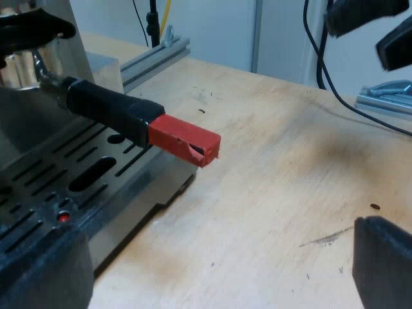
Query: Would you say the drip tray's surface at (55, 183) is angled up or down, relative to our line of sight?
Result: up
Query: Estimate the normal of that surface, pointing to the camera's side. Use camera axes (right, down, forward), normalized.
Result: x=0.02, y=-0.80, z=-0.59
